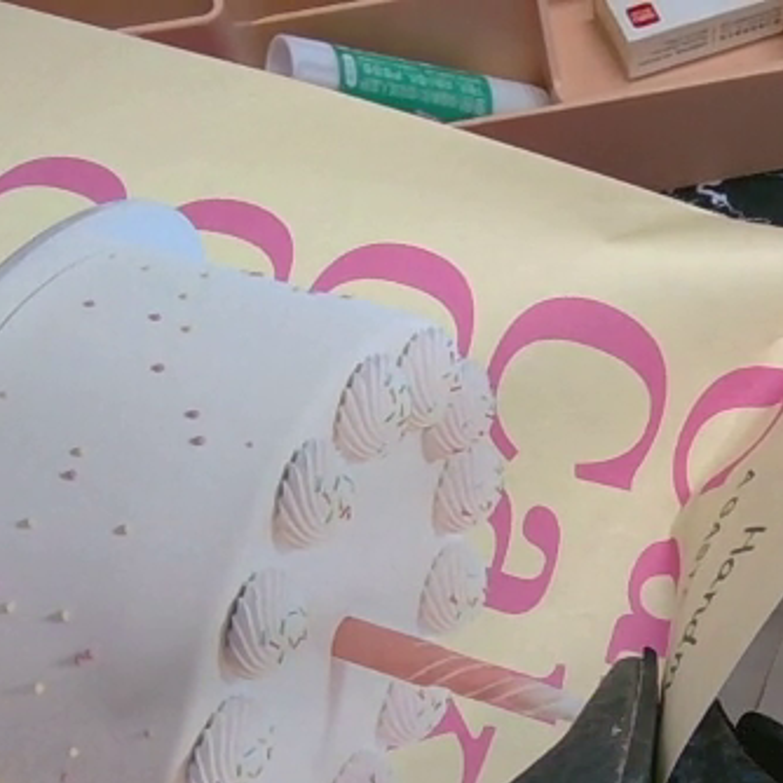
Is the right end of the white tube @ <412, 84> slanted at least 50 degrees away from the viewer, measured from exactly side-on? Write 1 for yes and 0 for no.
0
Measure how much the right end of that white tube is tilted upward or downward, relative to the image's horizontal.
Down by 11 degrees.
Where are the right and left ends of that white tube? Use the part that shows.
<548, 110> and <266, 57>
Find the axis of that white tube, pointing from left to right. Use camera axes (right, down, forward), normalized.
x=0.90, y=-0.03, z=0.43
